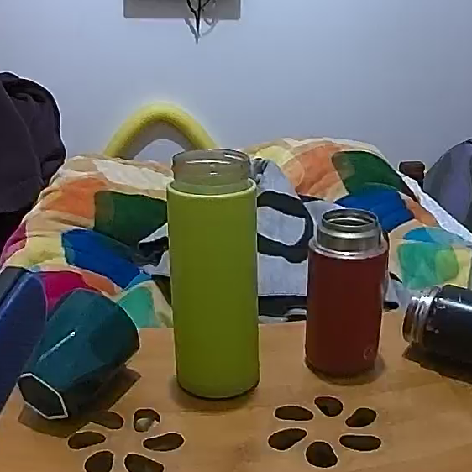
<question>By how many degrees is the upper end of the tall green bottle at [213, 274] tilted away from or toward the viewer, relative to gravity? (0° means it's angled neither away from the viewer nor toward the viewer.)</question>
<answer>away from the viewer by 2 degrees</answer>
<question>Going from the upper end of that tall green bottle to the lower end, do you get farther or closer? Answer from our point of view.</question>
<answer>farther</answer>
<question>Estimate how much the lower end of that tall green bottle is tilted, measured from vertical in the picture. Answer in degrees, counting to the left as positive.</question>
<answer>-1</answer>
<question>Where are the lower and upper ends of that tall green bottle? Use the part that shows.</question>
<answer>[217, 398] and [212, 150]</answer>
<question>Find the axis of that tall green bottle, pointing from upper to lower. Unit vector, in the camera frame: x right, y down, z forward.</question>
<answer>(0.00, 0.94, 0.34)</answer>
